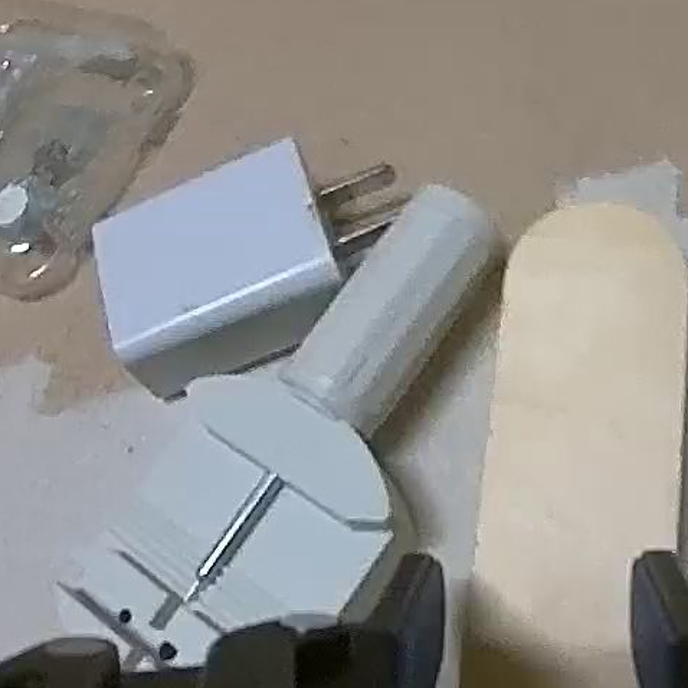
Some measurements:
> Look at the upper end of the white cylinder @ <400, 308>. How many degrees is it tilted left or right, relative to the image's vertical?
34 degrees right
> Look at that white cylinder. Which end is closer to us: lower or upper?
Lower
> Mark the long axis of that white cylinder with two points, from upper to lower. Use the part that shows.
<473, 199> and <329, 417>
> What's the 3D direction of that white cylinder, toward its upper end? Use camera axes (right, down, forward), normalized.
[0.55, -0.82, 0.16]
